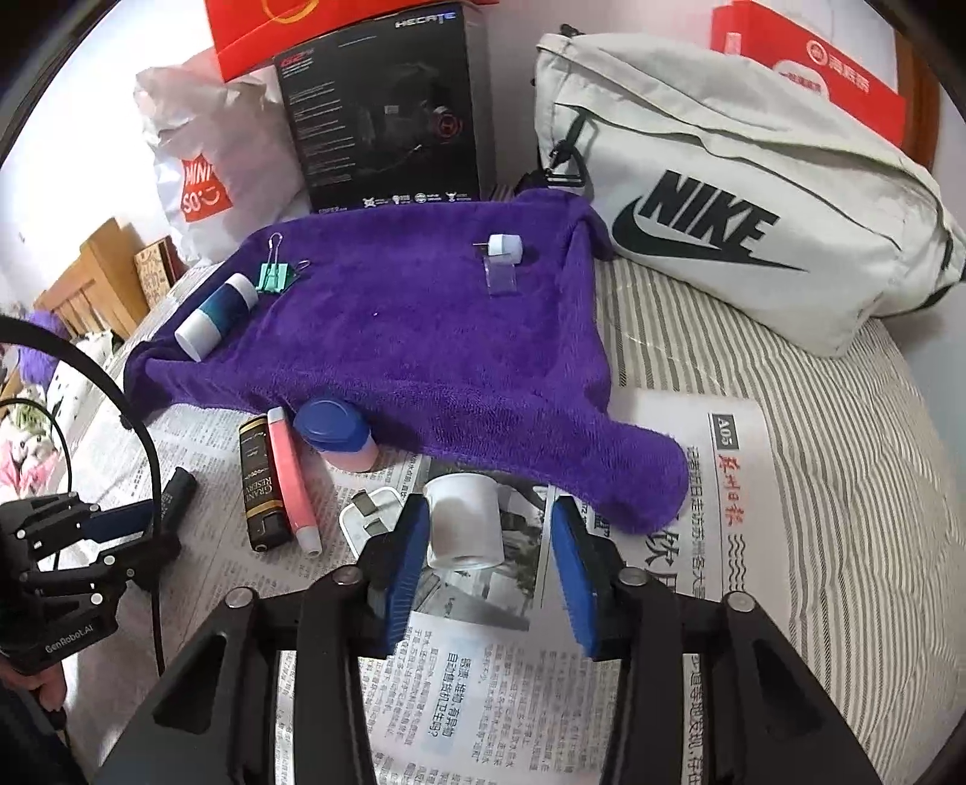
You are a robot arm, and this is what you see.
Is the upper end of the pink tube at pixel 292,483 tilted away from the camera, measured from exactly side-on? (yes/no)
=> Yes
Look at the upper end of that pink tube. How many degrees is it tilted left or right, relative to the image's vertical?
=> 15° left
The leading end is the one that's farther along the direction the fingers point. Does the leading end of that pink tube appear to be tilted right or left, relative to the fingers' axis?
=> Left
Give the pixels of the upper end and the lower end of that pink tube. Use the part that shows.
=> 275,408 and 314,556
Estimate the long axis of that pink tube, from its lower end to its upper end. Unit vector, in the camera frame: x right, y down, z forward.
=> [-0.49, -0.67, 0.55]
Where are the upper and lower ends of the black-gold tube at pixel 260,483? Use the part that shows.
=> 251,416 and 275,550
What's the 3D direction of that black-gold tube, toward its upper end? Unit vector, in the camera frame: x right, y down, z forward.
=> [-0.48, -0.66, 0.58]
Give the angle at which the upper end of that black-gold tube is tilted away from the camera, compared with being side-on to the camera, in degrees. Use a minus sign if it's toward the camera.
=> 37
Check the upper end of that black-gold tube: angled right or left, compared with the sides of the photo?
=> Left
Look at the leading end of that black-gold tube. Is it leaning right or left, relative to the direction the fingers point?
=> Left
